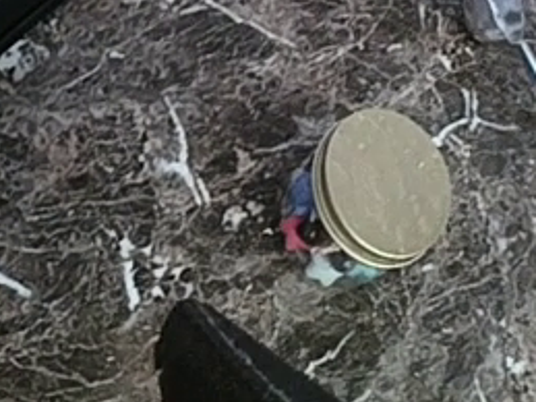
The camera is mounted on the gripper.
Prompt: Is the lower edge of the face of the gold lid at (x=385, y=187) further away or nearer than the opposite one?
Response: nearer

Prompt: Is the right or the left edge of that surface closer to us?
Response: left

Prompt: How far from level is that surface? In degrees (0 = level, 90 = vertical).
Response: 2 deg

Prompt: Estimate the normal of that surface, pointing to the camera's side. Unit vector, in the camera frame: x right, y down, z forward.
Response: x=0.40, y=-0.35, z=-0.85

